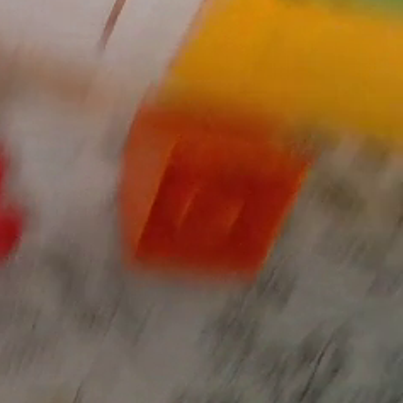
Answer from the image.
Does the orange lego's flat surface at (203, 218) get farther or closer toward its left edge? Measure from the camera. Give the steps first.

Normal (right, down, forward): [0.29, 0.36, -0.89]
Result: closer

